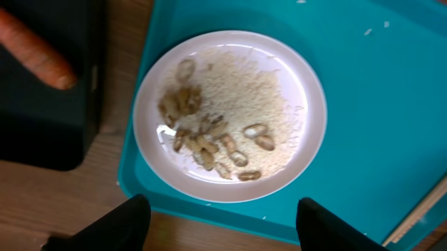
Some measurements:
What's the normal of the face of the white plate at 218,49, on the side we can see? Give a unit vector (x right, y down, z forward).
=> [0.04, 0.45, -0.89]
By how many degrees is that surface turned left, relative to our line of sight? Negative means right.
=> -1
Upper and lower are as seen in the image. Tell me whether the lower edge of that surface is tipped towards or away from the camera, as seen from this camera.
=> away from the camera
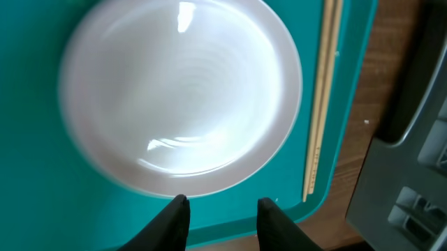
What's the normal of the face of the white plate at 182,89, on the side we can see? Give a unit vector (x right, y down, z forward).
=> [0.23, 0.45, -0.86]
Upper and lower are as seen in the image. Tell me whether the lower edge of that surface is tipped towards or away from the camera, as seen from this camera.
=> away from the camera
